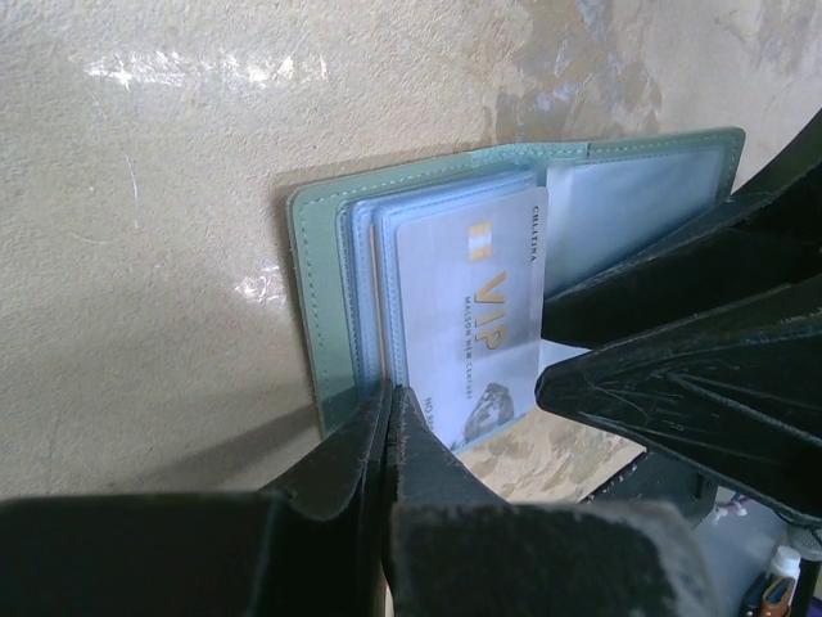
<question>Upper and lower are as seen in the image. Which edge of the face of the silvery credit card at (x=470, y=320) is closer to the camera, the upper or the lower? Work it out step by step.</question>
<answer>Normal (right, down, forward): x=0.53, y=0.35, z=-0.77
Result: upper</answer>
